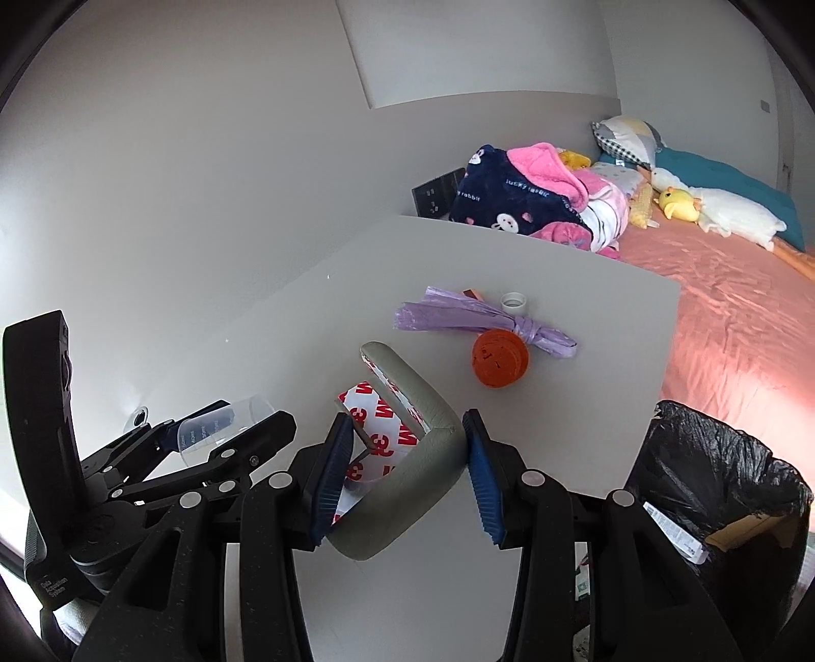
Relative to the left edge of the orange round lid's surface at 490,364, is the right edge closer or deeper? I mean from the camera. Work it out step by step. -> Normal (right, down, forward): (-0.42, 0.16, -0.89)
Result: closer
